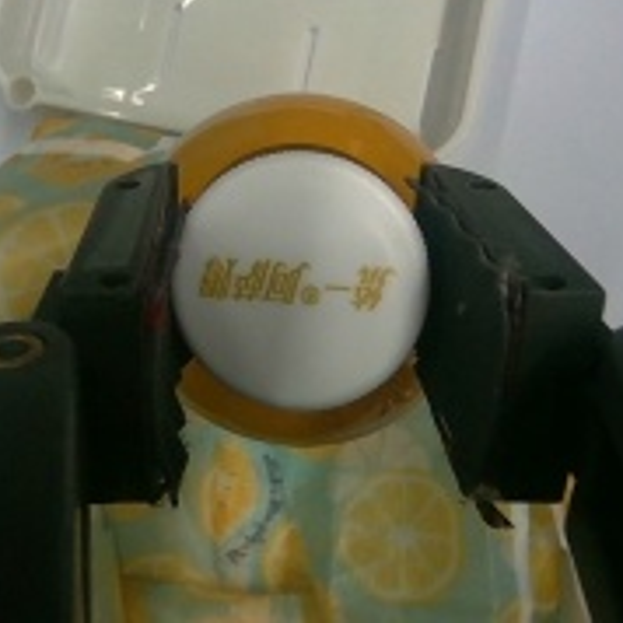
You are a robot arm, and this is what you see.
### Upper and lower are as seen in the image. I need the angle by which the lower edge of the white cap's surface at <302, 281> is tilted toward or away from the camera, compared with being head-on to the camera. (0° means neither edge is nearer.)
7° away from the camera

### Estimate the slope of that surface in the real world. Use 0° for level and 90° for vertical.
8°

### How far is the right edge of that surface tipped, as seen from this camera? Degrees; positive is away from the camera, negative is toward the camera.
2

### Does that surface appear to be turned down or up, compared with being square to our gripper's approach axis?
up

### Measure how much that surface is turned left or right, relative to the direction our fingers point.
4° left

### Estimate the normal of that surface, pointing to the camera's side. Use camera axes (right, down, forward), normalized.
[0.05, 0.15, -0.99]

